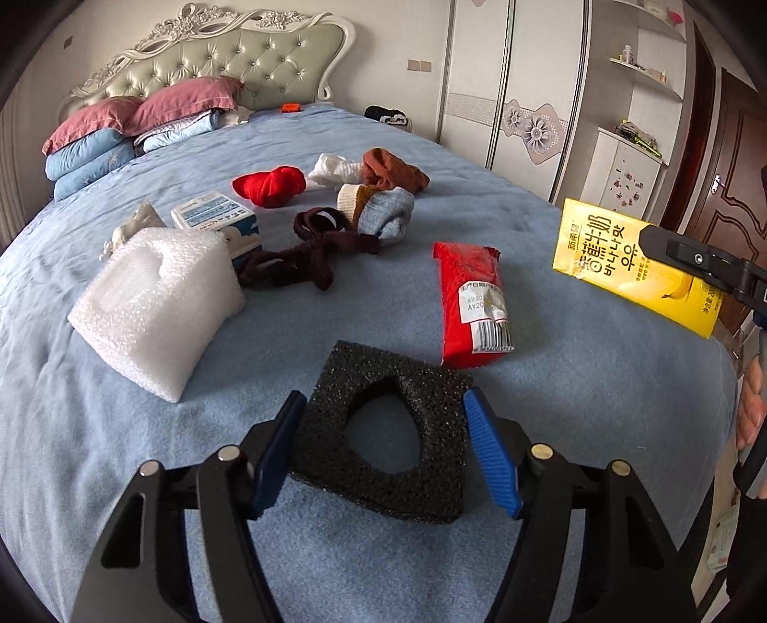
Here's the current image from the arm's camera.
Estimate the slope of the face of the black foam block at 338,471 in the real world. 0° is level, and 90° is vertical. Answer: 5 deg
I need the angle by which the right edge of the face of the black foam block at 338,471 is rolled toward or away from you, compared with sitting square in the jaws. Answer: away from me by 5 deg
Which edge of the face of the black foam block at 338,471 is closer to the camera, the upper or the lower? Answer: the lower edge
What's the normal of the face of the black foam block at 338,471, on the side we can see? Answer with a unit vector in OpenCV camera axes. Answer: x=0.10, y=-0.76, z=-0.64
